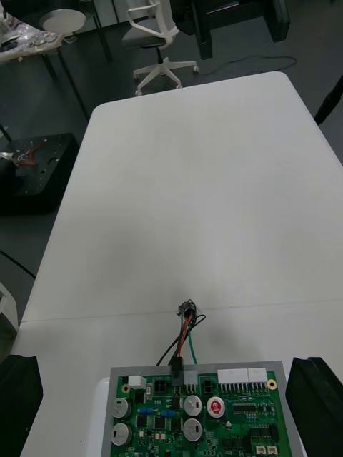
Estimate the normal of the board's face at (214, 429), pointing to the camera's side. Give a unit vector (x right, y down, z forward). x=-0.20, y=-0.57, z=-0.80
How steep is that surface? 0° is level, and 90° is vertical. 4°.
